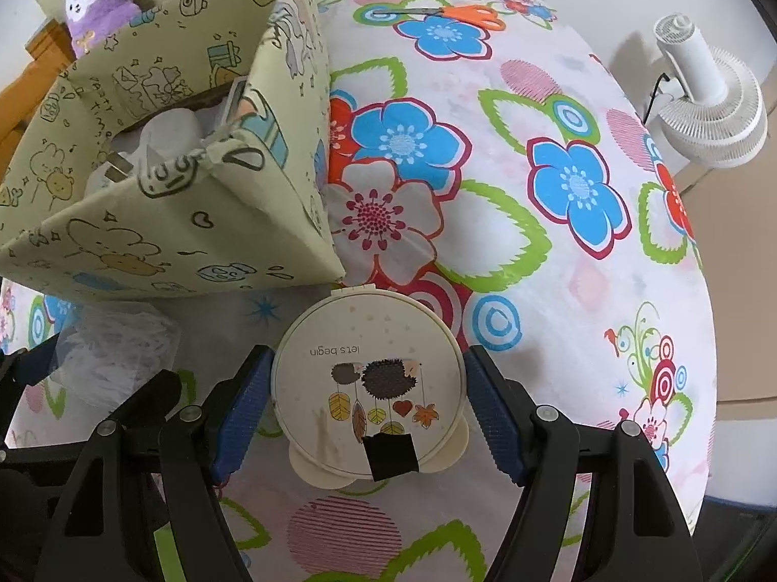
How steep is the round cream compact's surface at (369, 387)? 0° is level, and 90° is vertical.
3°.
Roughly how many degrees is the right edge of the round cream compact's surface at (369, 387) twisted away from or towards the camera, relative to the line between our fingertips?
1° towards.
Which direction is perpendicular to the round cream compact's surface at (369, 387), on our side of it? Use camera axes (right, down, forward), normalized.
x=0.05, y=-0.25, z=-0.97
